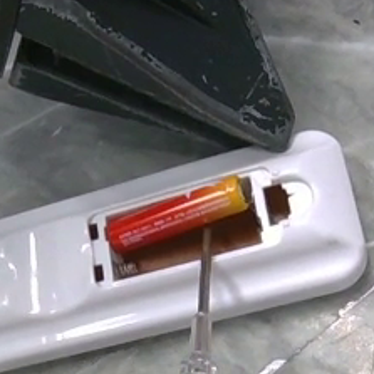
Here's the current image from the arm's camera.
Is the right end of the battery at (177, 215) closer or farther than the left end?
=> Closer
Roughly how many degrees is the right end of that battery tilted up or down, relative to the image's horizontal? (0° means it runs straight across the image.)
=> 21° up
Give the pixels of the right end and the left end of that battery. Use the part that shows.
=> (246, 189) and (109, 241)
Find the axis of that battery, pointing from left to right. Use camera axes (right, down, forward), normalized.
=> (0.93, -0.35, -0.13)
